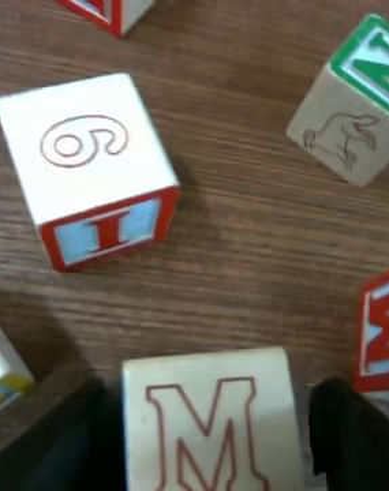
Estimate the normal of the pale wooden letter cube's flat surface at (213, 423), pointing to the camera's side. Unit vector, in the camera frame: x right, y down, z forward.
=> [0.11, -0.43, -0.89]
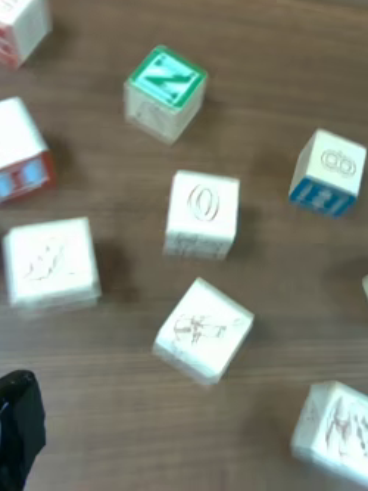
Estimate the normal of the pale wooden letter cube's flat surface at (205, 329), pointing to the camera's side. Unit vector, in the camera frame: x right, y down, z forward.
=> [0.09, -0.33, -0.94]
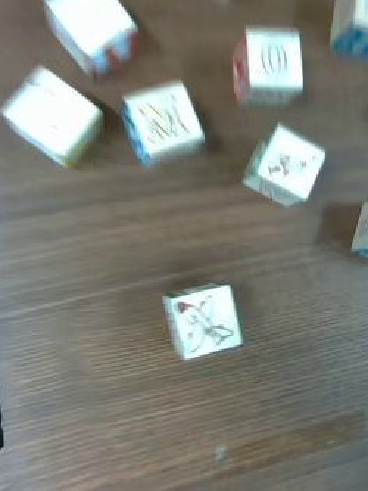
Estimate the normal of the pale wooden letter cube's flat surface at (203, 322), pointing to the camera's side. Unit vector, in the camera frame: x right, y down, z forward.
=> [0.14, 0.01, -0.99]
